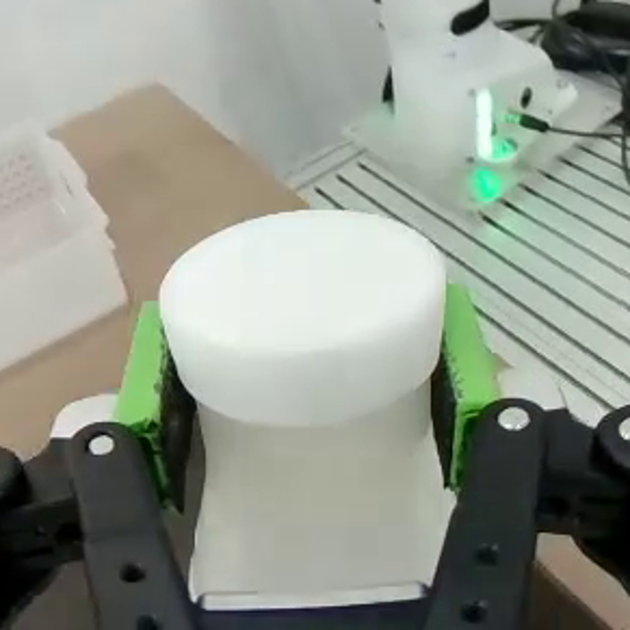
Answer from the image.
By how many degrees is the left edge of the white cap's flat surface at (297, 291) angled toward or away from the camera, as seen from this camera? 6 deg away from the camera.
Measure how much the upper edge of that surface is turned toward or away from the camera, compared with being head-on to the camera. 53 deg away from the camera.
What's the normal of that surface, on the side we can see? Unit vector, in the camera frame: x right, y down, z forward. [-0.05, -0.77, -0.63]
